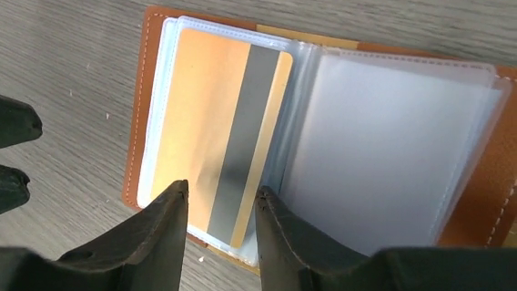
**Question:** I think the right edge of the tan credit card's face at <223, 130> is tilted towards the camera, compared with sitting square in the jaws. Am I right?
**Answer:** yep

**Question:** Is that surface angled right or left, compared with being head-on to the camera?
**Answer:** left

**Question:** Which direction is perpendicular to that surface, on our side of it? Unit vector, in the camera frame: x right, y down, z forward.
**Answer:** x=-0.41, y=0.12, z=-0.90

